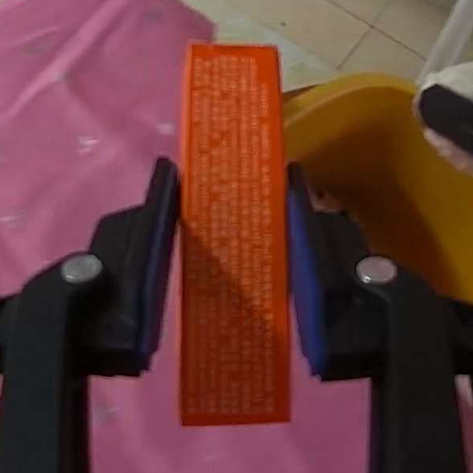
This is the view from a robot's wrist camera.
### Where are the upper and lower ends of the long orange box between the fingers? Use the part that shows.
[228, 43] and [242, 426]

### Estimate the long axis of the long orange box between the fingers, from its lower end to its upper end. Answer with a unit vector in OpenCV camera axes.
(-0.04, -0.99, 0.11)

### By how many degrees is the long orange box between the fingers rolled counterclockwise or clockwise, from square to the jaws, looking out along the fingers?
Counterclockwise by 2°

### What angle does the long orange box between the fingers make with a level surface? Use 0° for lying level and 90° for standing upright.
10°

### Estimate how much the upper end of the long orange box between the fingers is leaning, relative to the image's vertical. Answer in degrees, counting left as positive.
2

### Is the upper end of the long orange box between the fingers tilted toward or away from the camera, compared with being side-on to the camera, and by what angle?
Away by 7°

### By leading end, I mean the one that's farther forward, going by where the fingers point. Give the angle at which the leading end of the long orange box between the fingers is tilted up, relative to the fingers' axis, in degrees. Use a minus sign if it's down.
48

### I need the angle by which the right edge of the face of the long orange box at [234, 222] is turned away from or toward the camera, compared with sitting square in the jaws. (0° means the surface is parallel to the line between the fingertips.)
Toward by 1°

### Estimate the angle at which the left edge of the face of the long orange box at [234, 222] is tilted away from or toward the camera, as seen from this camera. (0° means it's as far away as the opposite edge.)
Toward by 1°

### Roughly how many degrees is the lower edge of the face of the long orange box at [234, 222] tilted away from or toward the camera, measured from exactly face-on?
Toward by 8°

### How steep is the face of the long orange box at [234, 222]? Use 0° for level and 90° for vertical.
10°

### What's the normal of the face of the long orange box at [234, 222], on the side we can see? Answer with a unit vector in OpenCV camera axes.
(0.01, -0.11, -0.99)

